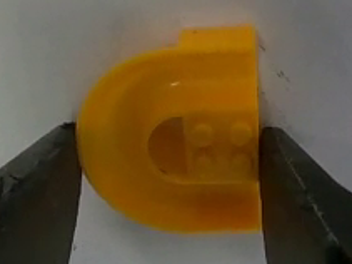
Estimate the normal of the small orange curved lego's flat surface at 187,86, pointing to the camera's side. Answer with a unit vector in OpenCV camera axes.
(-0.01, 0.50, -0.87)

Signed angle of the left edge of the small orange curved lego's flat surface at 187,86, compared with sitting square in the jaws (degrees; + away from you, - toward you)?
-1

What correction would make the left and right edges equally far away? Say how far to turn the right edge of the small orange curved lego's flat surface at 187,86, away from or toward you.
0 degrees

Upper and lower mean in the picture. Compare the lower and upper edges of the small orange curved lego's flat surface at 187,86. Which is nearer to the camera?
The upper edge

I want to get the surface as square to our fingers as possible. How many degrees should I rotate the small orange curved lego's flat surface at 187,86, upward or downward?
Turn it 26 degrees downward

